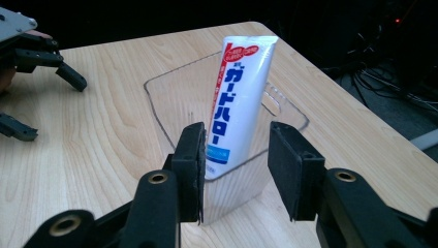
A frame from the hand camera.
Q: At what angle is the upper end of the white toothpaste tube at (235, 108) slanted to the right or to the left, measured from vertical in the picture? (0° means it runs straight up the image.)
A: 13 degrees to the right
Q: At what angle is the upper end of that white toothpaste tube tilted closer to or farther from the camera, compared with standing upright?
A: 37 degrees farther from the camera
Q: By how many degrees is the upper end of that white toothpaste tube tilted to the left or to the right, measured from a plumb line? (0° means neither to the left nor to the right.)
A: 1 degree to the right
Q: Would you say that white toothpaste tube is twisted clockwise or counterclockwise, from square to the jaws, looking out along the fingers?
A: Clockwise
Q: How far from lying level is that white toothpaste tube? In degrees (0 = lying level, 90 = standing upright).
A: 53 degrees
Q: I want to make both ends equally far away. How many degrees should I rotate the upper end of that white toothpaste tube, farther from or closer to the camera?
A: Turn it 8 degrees farther from the camera
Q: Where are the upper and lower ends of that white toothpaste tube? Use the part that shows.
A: (252, 31) and (218, 182)
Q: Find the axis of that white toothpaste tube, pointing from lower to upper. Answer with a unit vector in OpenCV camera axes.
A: [0.20, -0.96, -0.21]
